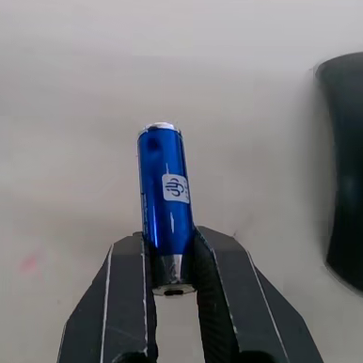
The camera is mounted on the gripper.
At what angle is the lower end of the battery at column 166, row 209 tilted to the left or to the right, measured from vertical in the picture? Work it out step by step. Ends: lower column 174, row 294; upper column 157, row 122
Result: To the right by 6 degrees
